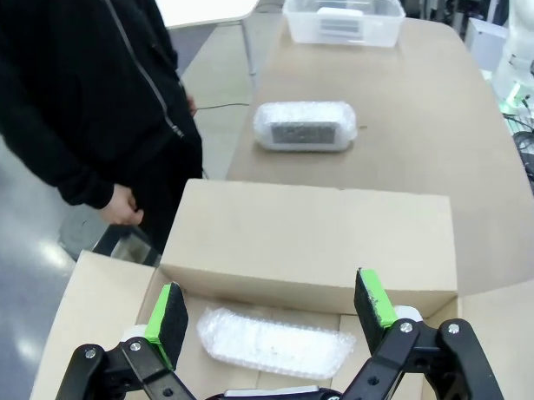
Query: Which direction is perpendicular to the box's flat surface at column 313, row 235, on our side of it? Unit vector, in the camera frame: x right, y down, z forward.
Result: x=-0.13, y=-0.51, z=-0.85
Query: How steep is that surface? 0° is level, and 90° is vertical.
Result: 3°
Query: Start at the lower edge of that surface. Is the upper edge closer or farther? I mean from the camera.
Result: farther
